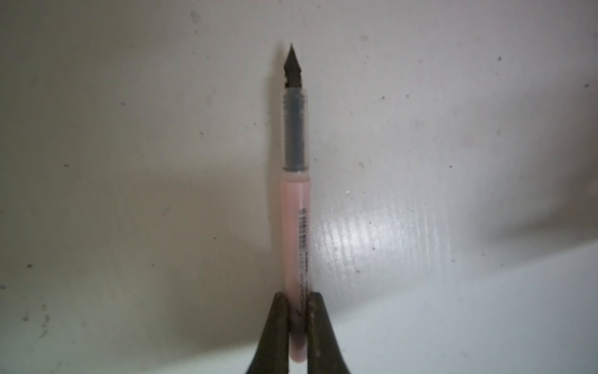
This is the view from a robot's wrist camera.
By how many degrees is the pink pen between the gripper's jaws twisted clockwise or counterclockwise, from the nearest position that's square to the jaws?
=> 1 deg counterclockwise
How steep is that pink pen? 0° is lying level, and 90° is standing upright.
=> 1 deg
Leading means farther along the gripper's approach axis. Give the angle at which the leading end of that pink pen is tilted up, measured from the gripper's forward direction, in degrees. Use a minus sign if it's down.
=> 73
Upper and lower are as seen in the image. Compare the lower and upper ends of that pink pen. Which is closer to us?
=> upper
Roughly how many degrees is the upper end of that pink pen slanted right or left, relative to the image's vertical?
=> 1 deg left
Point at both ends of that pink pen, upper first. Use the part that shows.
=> <294, 45> and <298, 362>
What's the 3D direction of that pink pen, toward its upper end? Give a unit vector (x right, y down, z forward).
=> x=-0.01, y=-0.98, z=-0.17
